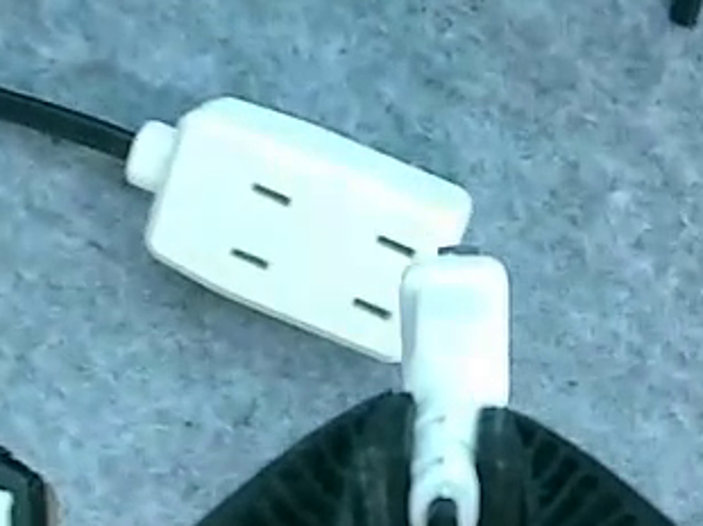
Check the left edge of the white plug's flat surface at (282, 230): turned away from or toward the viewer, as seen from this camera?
Away
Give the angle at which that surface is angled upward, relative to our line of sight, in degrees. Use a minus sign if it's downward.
-16
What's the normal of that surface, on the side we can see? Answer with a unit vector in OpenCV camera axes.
x=-0.16, y=0.30, z=-0.94
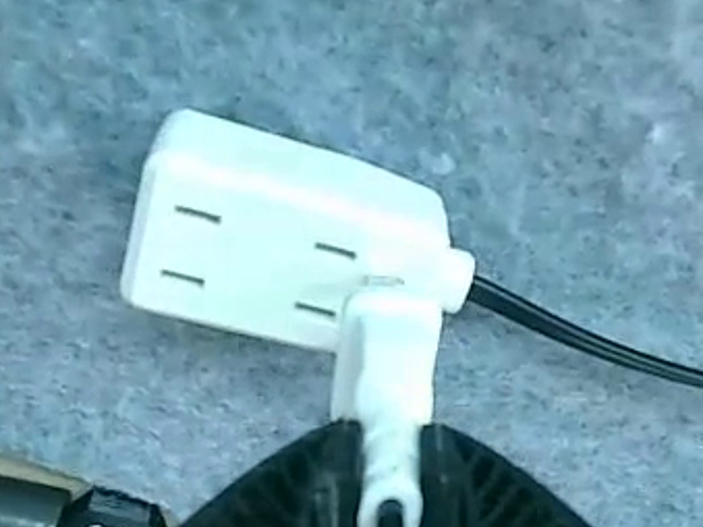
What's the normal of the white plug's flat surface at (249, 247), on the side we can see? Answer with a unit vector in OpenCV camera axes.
x=-0.02, y=0.47, z=-0.88
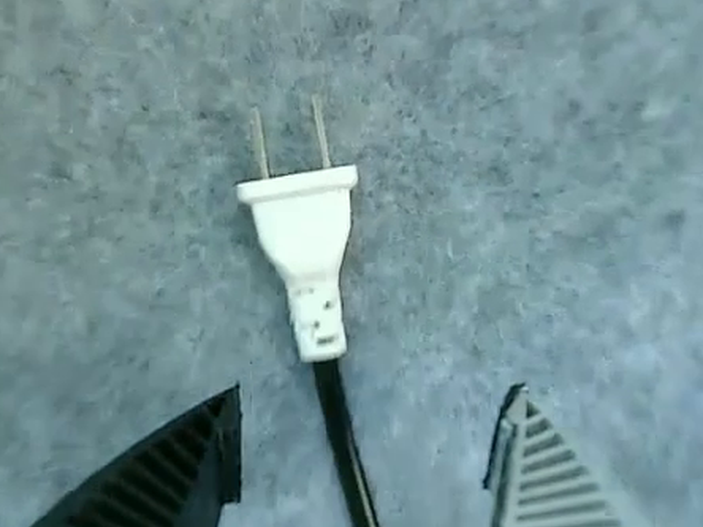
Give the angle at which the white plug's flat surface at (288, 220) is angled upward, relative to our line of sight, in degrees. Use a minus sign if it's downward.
-9
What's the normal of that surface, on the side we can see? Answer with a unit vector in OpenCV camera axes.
x=-0.06, y=0.21, z=-0.98
